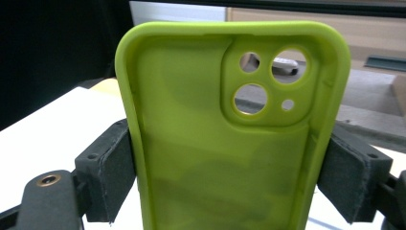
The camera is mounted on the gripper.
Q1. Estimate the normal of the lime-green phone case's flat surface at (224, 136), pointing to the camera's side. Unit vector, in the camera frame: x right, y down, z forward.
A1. [-0.05, 0.35, -0.93]

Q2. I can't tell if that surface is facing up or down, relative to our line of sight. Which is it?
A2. Down

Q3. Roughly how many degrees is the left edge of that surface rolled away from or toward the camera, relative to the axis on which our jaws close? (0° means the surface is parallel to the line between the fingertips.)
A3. 4° away

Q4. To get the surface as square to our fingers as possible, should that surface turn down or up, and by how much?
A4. Turn it 3° up

